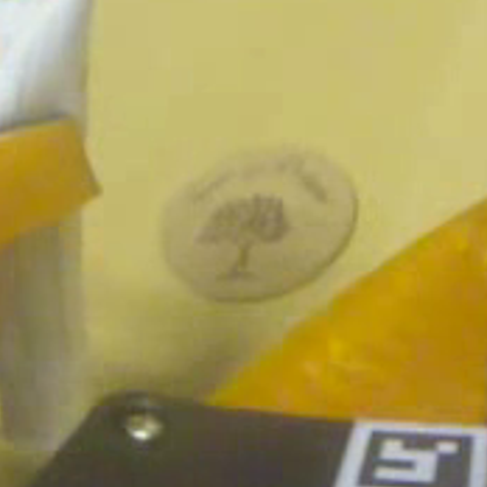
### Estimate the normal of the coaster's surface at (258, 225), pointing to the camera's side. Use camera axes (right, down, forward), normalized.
(-0.43, -0.53, -0.73)

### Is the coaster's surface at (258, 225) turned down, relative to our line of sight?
No

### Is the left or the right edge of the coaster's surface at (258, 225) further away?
The left edge

